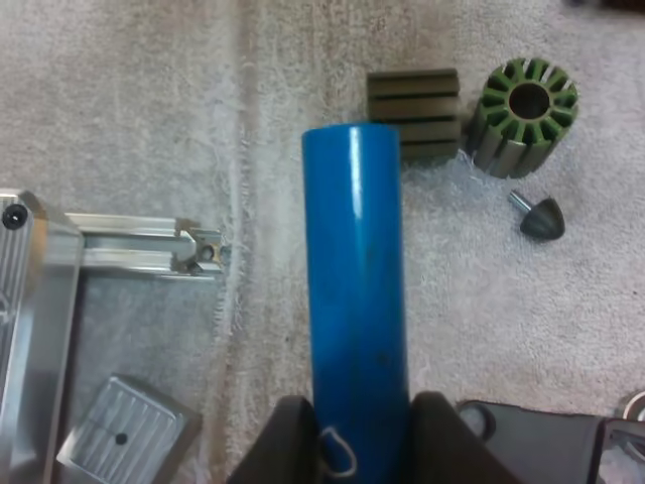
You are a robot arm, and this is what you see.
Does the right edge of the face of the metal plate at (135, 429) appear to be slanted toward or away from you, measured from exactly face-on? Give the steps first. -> Normal (right, down, forward): x=-0.08, y=-0.23, z=-0.97
Result: toward
